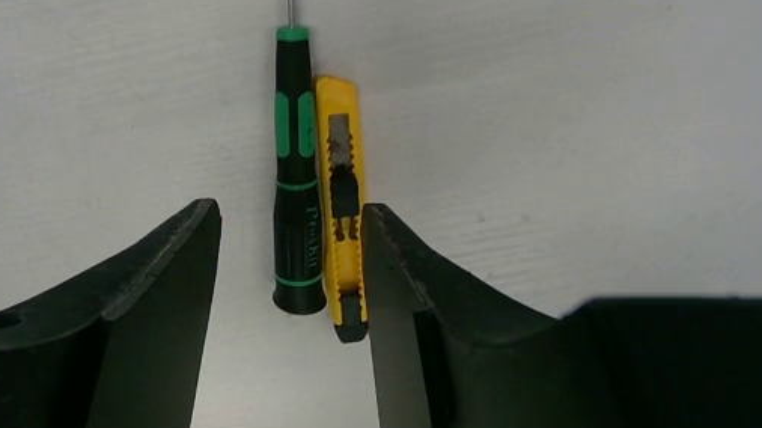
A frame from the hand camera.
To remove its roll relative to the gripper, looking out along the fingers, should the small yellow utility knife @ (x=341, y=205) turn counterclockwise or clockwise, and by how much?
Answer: Turn it 4° clockwise
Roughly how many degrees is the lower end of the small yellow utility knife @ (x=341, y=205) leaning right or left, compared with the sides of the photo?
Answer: 2° right
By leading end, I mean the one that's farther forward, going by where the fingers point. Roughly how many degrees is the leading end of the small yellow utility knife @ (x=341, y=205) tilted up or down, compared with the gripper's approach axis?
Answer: 60° up
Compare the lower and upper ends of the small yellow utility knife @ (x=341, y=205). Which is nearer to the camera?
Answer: Upper
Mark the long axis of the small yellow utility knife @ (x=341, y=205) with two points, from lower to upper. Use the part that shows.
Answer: (x=347, y=341) and (x=336, y=75)
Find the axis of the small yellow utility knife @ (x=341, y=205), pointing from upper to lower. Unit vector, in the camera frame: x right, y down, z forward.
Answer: [0.01, 0.89, 0.45]
